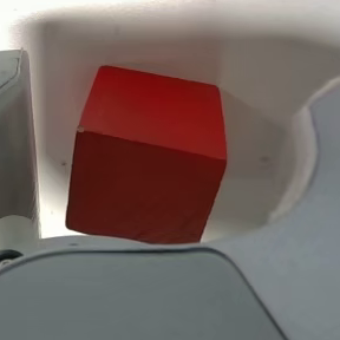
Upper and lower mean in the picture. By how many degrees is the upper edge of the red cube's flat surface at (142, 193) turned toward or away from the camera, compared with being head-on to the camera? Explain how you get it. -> Normal (right, down, forward): (-0.03, 0.61, -0.79)
Result: toward by 41 deg
